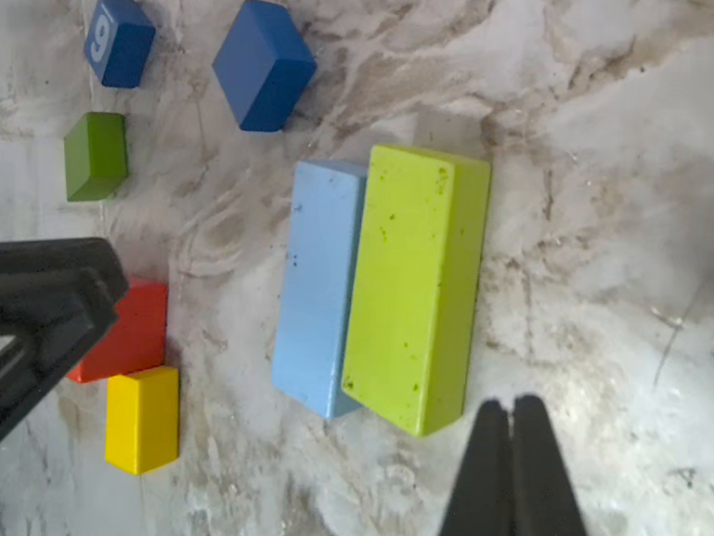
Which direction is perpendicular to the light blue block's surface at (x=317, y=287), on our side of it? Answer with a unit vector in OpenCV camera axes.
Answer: x=-0.76, y=0.11, z=-0.64
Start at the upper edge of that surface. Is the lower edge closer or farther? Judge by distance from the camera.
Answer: Farther.
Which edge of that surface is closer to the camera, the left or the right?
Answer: Right.
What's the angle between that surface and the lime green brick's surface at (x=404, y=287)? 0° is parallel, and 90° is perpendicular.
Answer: 1°.
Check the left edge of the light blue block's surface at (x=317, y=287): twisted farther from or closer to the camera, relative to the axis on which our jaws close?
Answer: Farther.
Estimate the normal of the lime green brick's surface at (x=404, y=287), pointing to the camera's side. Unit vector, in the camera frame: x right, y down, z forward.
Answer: x=-0.77, y=0.10, z=-0.63
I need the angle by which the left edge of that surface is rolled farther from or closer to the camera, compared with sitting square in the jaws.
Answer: 37° farther.
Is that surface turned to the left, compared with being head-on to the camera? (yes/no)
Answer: Yes.
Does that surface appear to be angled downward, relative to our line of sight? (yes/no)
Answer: Yes.
